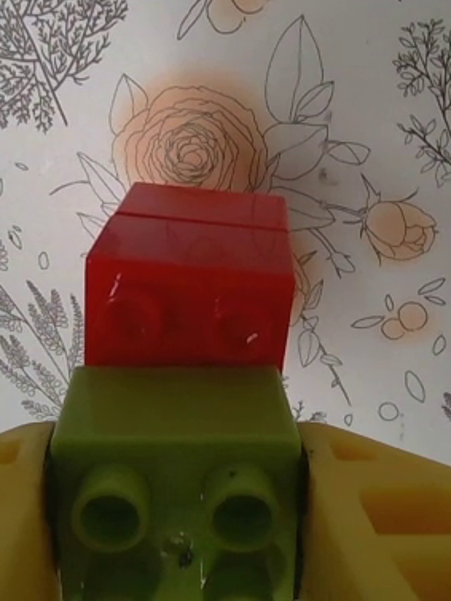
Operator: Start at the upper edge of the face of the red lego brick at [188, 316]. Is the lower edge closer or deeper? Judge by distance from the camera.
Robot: Deeper.
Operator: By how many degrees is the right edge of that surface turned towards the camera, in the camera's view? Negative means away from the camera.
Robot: 0
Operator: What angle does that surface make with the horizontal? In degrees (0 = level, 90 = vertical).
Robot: 10 deg.
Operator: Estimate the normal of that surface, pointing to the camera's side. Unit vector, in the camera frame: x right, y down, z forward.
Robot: x=0.05, y=0.34, z=-0.94
